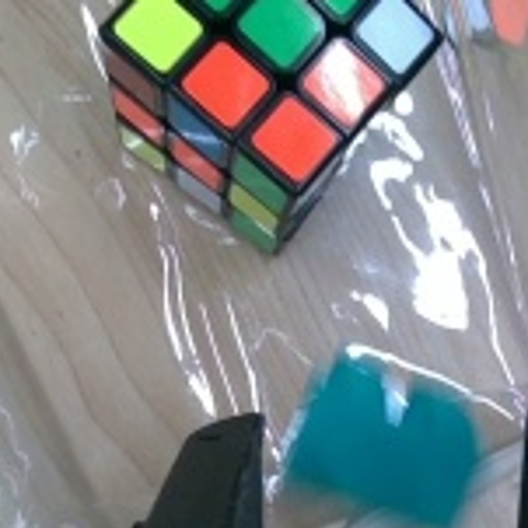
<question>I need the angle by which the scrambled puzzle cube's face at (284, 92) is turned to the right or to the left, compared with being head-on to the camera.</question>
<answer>Right by 10 degrees</answer>
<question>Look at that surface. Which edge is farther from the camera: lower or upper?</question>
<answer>Upper</answer>
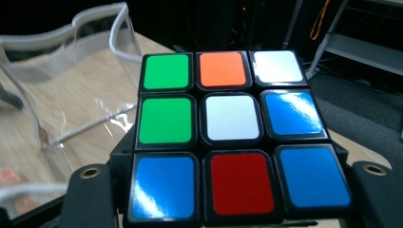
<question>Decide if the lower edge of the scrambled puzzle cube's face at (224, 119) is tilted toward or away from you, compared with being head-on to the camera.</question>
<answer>Toward</answer>
